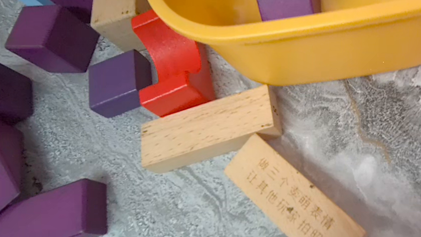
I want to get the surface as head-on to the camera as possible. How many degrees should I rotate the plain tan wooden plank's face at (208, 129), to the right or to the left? Turn it 31 degrees right.
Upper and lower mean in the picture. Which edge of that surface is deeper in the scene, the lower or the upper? Upper.
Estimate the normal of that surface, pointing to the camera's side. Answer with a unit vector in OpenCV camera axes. [-0.48, -0.36, -0.80]
